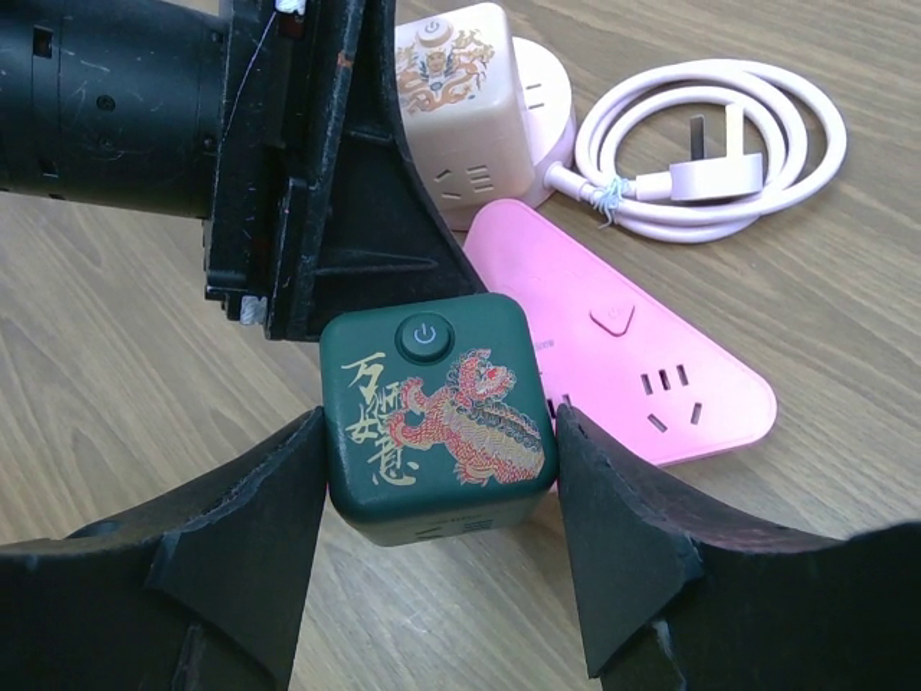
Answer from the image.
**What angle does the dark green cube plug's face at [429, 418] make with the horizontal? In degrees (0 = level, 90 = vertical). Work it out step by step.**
Normal (right, down, forward): [0.03, -0.40, -0.92]
Up: [-0.28, -0.36, -0.89]
Result: 18 degrees

